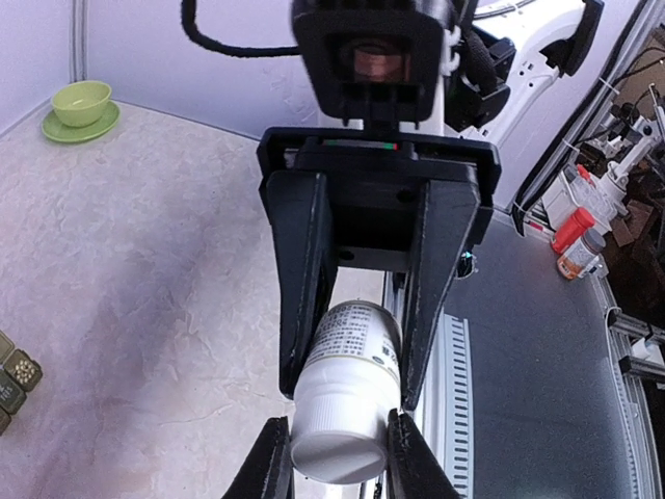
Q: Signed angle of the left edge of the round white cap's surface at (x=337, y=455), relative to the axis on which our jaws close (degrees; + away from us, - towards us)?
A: 3
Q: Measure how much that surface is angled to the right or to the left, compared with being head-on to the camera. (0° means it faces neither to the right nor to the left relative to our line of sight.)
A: 4 degrees to the left
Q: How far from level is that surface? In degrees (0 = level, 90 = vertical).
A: 65 degrees
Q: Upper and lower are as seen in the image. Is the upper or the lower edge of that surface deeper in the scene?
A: The lower edge
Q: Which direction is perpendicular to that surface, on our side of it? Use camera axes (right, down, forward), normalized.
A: [-0.05, 0.34, -0.94]
